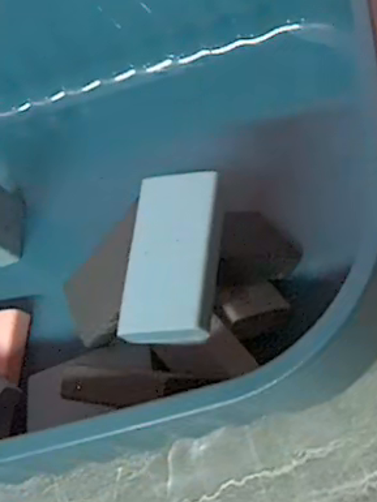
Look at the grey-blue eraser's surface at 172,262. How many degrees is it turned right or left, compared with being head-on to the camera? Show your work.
Normal (right, down, forward): x=-0.44, y=-0.35, z=-0.83
Result: 29° left

